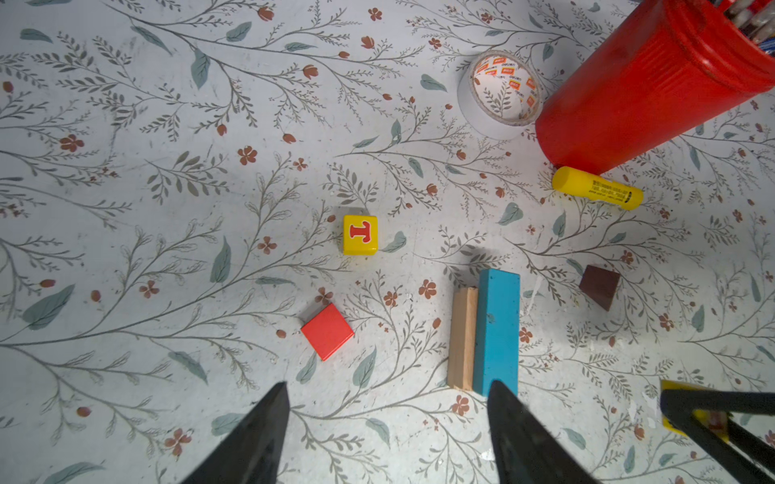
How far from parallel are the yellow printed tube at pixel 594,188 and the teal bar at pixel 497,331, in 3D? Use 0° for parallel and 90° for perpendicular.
89°
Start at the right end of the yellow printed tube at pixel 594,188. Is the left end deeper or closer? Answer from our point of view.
Closer
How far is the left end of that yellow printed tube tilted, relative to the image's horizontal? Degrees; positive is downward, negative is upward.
-17
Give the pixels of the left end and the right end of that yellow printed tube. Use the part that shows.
553,175 and 642,202
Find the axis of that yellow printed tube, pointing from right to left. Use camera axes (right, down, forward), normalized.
[-0.97, -0.21, -0.14]
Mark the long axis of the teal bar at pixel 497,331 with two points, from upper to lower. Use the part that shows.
502,270 and 493,398
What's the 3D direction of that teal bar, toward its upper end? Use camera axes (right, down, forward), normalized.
[0.18, -0.95, 0.27]
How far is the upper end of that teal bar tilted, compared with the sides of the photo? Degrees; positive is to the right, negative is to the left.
4
